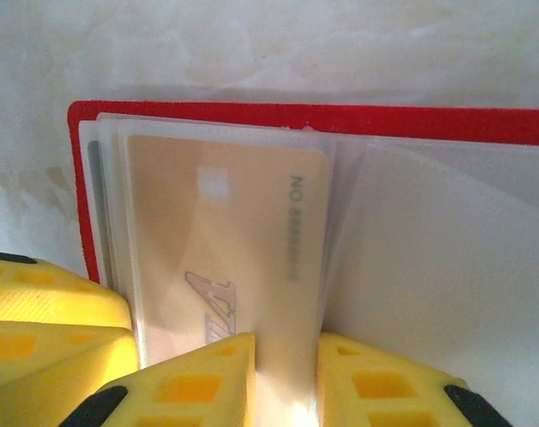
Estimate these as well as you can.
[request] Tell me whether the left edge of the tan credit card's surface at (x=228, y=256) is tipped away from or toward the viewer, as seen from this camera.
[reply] away
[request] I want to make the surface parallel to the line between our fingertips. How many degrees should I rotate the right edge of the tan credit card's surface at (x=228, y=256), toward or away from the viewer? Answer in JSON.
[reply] {"turn": "away", "degrees": 22}
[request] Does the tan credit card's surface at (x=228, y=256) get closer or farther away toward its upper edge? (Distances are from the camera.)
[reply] closer
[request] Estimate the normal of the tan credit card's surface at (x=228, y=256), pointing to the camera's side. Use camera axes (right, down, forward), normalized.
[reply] [-0.41, 0.26, -0.88]
